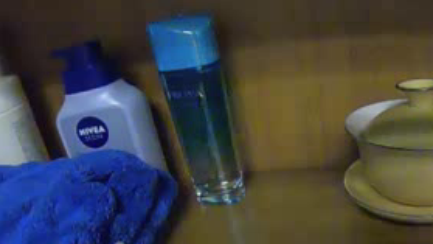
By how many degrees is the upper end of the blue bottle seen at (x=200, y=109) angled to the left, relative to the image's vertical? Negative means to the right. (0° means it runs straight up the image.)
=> 13
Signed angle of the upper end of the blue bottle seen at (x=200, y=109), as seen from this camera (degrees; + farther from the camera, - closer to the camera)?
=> -14
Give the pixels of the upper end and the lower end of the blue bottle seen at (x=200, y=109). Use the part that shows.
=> (x=180, y=15) and (x=224, y=204)
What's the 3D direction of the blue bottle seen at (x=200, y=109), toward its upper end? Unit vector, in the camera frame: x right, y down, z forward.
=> (-0.20, -0.94, -0.27)
